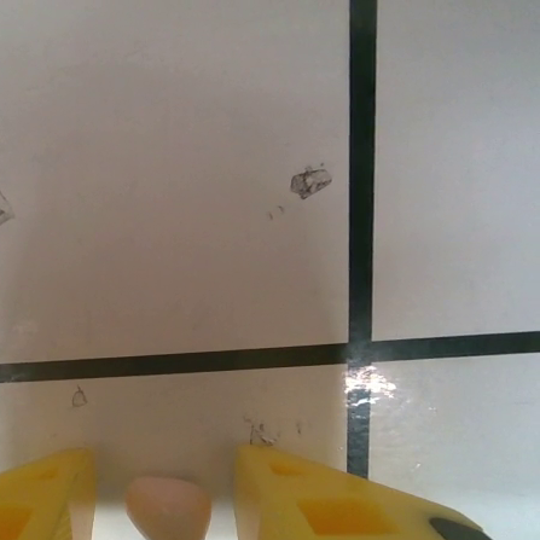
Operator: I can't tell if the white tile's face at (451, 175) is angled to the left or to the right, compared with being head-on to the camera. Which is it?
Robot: to the right
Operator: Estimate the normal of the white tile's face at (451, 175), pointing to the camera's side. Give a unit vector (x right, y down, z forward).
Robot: [0.14, 0.23, -0.96]
